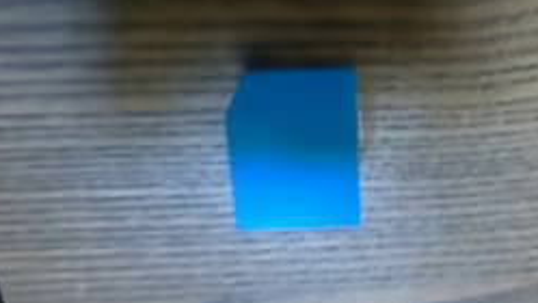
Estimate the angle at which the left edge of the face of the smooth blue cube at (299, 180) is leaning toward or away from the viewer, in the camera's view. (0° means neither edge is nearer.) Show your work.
Normal (right, down, forward): (-0.09, 0.42, -0.90)
Result: away from the viewer by 3°
